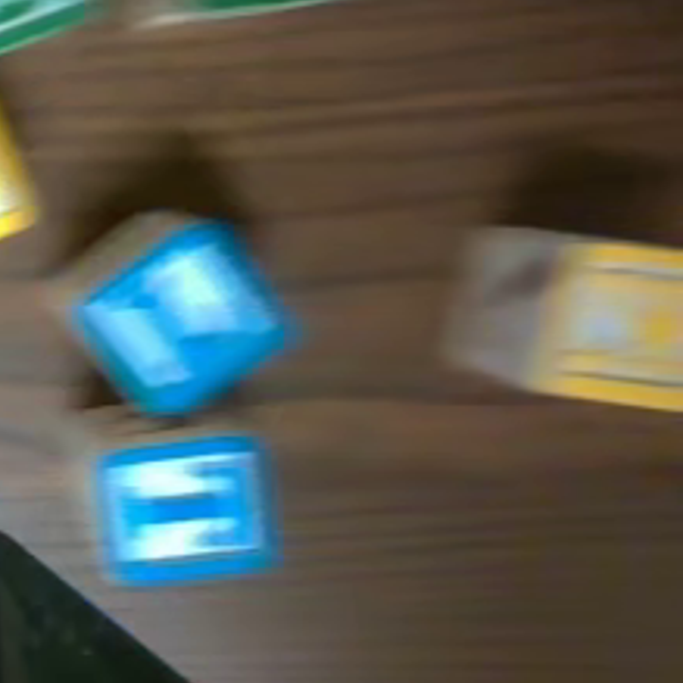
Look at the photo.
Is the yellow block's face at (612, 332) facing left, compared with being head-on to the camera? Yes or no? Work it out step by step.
Normal (right, down, forward): [0.40, 0.21, -0.89]
Result: No
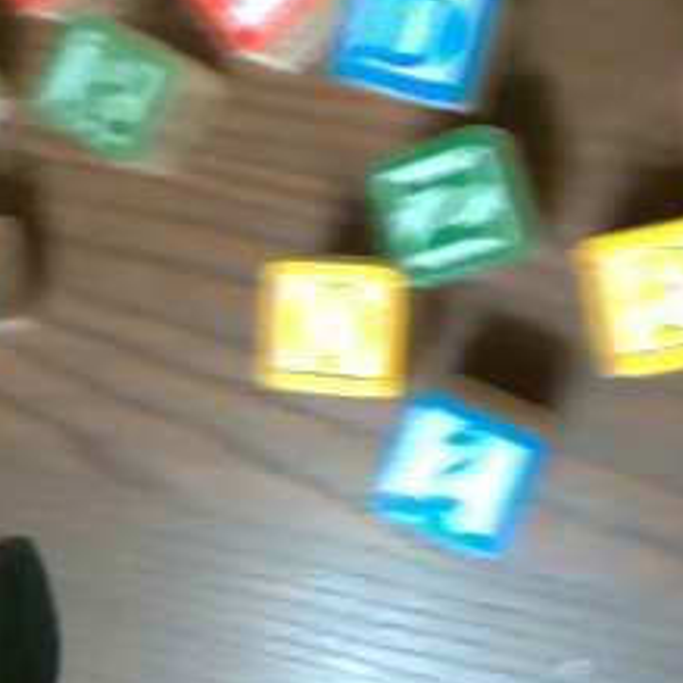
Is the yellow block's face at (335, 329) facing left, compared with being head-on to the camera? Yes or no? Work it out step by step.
Normal (right, down, forward): [-0.30, 0.14, -0.94]
Result: Yes
